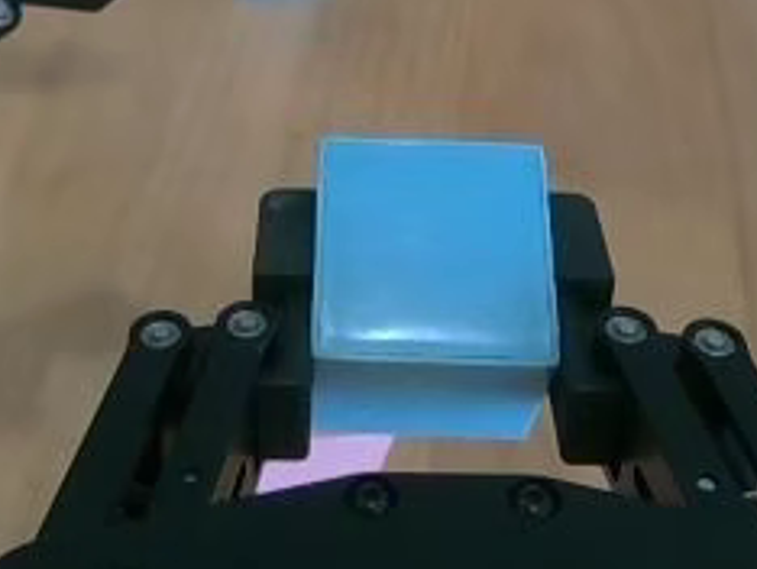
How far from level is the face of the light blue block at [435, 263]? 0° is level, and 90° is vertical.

16°

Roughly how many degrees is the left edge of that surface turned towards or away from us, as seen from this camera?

6° towards

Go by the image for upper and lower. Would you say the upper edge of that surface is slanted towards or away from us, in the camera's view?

Away

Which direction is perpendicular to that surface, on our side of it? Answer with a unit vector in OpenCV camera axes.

x=0.05, y=-0.39, z=-0.92

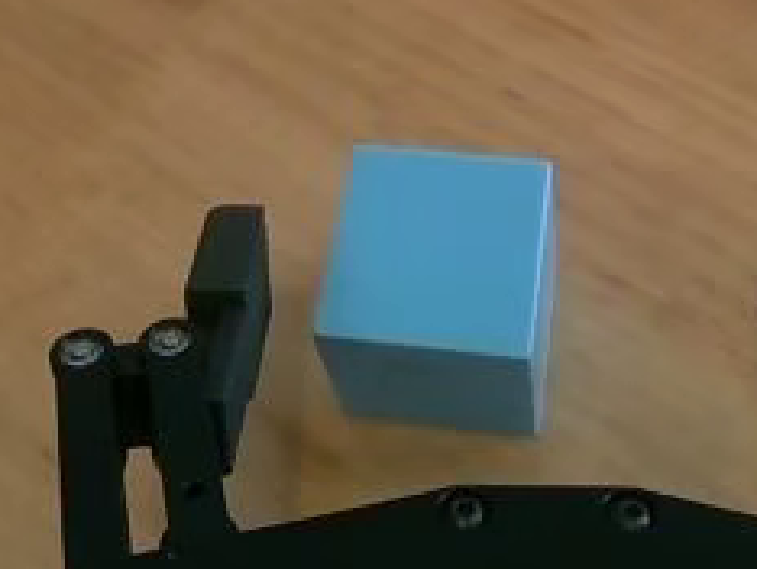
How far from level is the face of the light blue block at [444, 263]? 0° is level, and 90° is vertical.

1°

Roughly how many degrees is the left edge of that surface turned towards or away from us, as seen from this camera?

6° away

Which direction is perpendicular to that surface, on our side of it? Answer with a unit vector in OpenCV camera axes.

x=-0.15, y=-0.41, z=-0.90

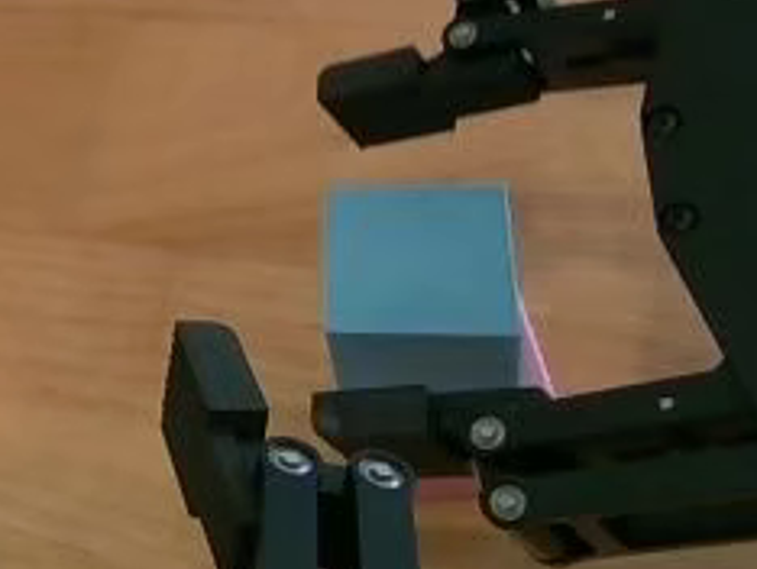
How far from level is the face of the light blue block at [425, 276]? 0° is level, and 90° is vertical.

1°

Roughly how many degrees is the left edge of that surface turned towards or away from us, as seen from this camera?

4° away

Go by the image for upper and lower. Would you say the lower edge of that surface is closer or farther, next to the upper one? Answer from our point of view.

Closer

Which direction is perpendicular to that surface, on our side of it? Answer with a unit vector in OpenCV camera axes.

x=-0.08, y=-0.53, z=-0.84

